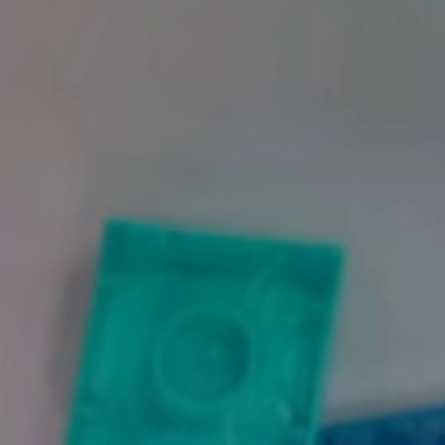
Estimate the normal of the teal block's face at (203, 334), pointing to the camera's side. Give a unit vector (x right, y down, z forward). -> [-0.16, -0.01, -0.99]
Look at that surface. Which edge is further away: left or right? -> left
